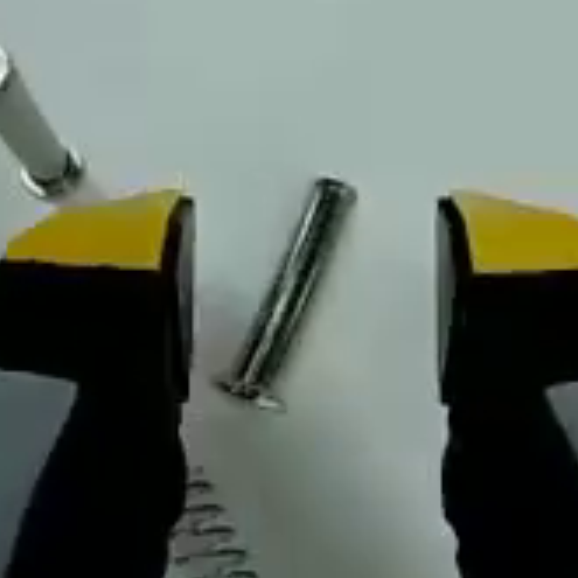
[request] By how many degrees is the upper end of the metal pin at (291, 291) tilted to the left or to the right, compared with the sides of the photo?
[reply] To the right by 23 degrees.
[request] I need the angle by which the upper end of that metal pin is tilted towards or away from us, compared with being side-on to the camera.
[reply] Away from us by 6 degrees.
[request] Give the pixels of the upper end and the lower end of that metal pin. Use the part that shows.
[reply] (337, 180) and (243, 401)
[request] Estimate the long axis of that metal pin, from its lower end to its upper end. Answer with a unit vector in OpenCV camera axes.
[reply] x=0.37, y=-0.92, z=0.11
